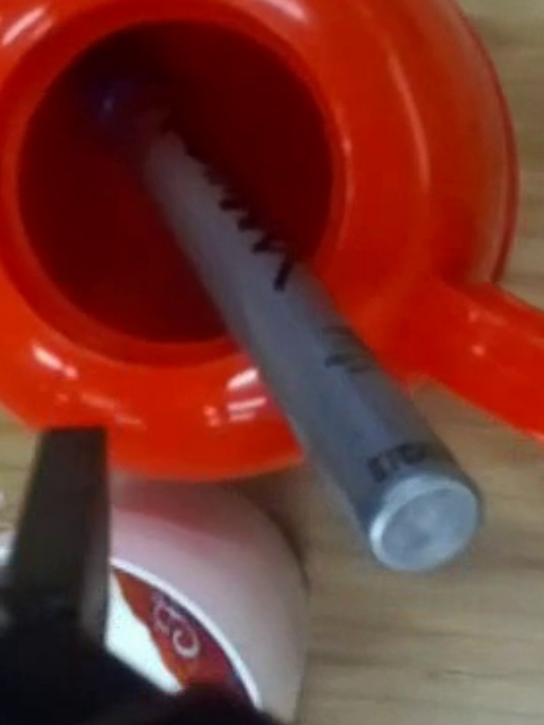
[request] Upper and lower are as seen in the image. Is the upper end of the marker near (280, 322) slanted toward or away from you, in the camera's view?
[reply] away from me
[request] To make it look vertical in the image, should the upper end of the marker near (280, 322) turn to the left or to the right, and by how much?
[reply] turn it 37 deg to the right
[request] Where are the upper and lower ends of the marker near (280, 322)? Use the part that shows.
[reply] (108, 91) and (454, 556)
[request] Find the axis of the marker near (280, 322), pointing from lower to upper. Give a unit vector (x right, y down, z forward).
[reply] [-0.35, -0.50, 0.80]
